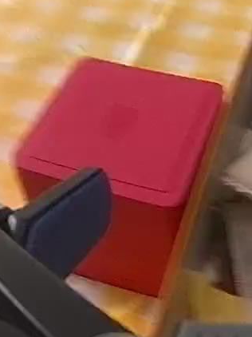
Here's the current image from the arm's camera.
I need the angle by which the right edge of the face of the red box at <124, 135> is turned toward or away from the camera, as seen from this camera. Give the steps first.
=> Normal (right, down, forward): (-0.10, -0.66, -0.75)
Result: toward by 7 deg
